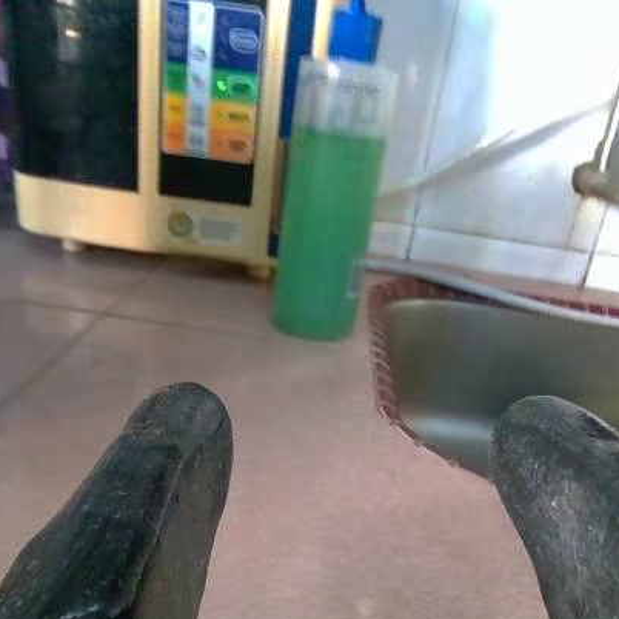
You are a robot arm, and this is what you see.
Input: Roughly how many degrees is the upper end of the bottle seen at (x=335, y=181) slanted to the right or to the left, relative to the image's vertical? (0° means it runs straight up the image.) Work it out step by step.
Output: Ends: upper (x=359, y=0); lower (x=314, y=339)
Result: 8 degrees to the right.
